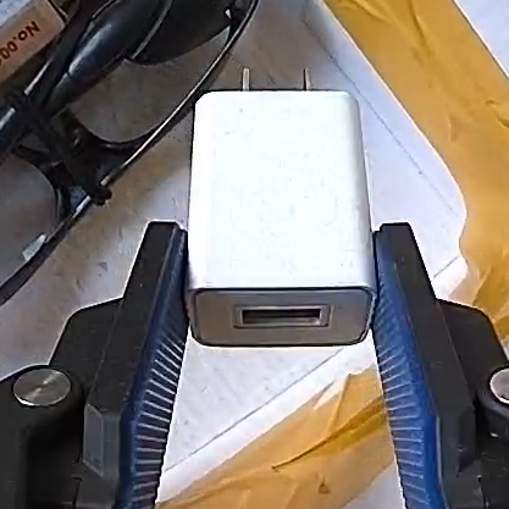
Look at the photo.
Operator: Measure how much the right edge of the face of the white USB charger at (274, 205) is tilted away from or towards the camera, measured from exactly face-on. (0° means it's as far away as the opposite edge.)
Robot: 1 deg towards the camera.
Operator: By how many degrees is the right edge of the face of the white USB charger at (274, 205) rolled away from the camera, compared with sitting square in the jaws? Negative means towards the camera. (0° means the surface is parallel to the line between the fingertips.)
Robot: -1
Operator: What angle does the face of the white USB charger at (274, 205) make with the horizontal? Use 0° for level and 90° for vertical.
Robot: 31 deg.
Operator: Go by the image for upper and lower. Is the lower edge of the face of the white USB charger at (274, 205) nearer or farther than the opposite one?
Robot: Nearer.
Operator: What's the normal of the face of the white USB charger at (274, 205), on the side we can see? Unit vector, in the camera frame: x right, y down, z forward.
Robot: [-0.03, -0.52, -0.86]
